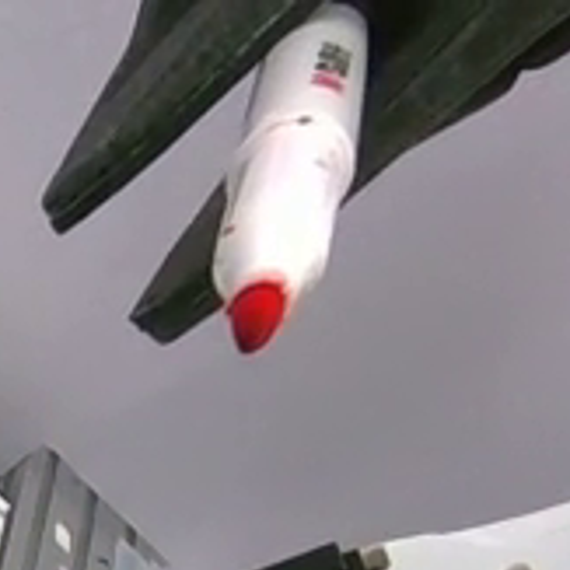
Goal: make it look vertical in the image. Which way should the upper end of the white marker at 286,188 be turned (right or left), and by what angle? turn it left by 12°
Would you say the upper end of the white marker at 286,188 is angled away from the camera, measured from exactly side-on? yes
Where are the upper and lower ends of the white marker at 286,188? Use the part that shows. 327,5 and 250,352
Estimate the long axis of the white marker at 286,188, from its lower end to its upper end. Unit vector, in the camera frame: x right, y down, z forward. [0.05, -0.41, 0.91]
